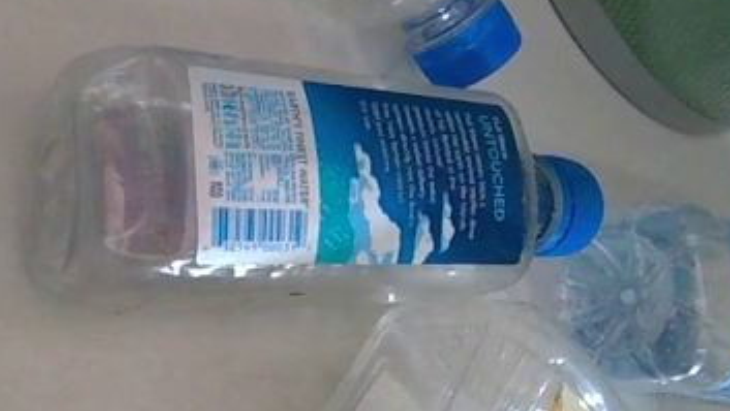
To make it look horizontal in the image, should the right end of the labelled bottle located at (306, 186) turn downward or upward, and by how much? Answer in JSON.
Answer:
{"turn": "up", "degrees": 6}
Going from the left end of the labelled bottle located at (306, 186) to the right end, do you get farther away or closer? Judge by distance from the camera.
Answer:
Farther away
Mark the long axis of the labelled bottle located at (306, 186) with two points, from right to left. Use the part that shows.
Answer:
(602, 219) and (36, 156)
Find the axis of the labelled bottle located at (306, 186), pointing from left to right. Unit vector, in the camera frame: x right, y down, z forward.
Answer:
[0.81, 0.08, 0.58]
